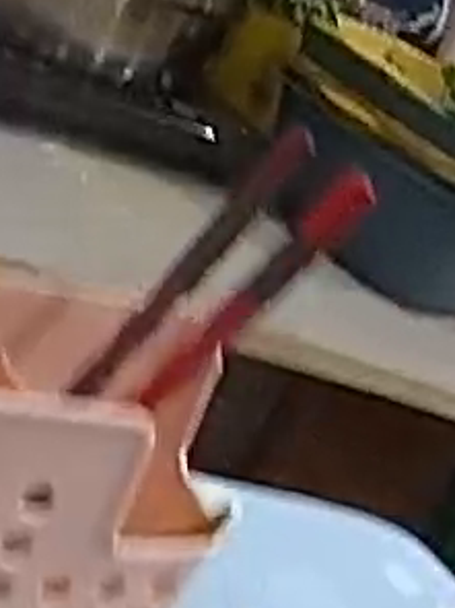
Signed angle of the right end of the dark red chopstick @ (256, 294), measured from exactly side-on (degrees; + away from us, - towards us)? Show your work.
Ends: right (370, 179); left (137, 406)
Axis, left to right (right, down, forward): (0.75, -0.66, -0.04)
Result: -1
